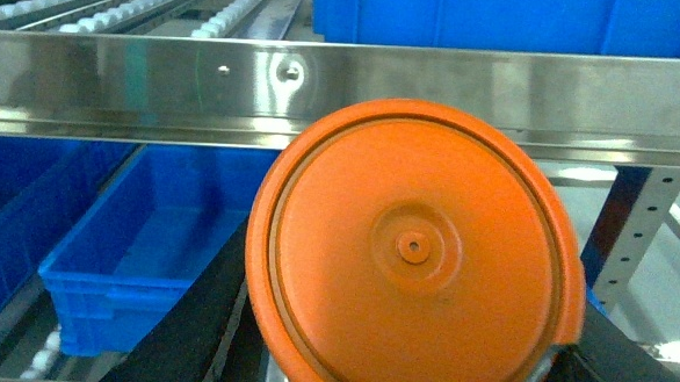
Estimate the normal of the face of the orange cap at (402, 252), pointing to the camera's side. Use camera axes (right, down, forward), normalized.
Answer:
(0.04, 0.00, -1.00)
